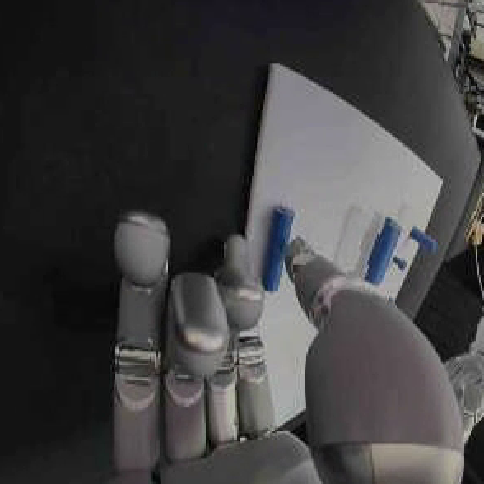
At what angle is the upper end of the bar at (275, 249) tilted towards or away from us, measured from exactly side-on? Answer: 24 deg towards
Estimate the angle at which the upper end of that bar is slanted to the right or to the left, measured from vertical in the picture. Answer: 11 deg right
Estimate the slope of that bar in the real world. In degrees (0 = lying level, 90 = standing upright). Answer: 1 deg
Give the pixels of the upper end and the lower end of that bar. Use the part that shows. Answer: (284, 207) and (267, 292)
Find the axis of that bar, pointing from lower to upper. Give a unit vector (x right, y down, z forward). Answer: x=0.14, y=-0.91, z=-0.40
